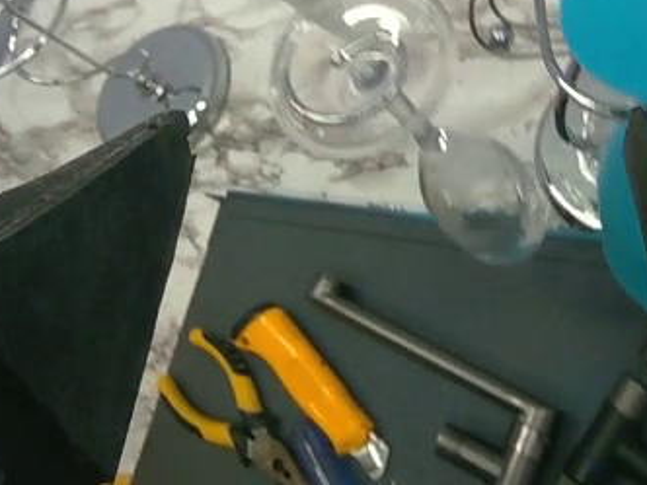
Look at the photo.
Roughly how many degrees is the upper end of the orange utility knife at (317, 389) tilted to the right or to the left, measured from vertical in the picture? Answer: 39 degrees left.
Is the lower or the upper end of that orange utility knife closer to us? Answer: Lower.
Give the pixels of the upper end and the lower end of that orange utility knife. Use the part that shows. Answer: (252, 310) and (385, 473)
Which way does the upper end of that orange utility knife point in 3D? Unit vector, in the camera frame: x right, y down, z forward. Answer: [-0.62, -0.65, 0.44]
